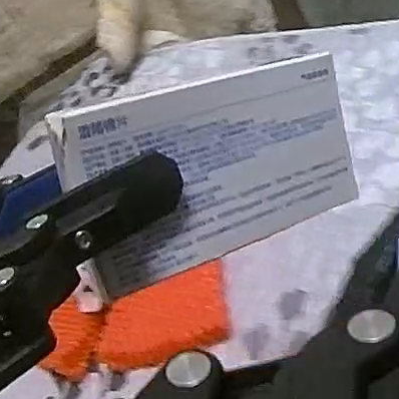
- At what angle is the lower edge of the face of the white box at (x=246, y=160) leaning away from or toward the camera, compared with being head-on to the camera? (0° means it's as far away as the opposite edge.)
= away by 4°
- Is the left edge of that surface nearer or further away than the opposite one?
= nearer
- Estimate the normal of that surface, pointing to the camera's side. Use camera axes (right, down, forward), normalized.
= x=0.35, y=0.12, z=-0.93
